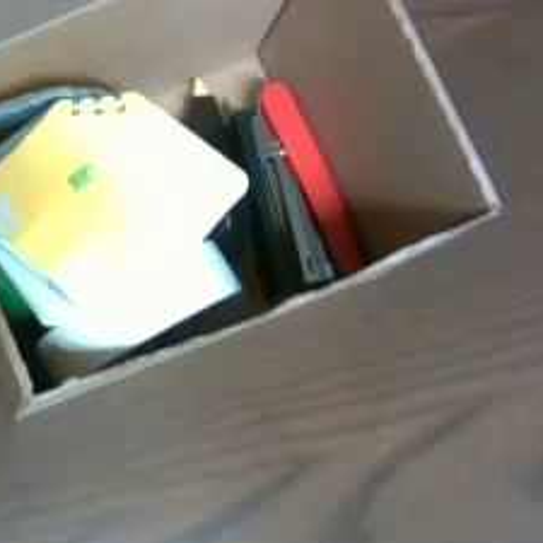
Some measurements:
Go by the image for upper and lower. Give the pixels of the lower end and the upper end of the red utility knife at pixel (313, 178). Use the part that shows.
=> (356, 271) and (270, 84)
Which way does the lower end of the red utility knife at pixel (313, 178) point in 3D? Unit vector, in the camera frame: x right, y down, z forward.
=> x=0.41, y=0.91, z=-0.05
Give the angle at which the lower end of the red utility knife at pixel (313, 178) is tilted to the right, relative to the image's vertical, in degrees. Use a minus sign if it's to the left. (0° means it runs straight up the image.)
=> 25
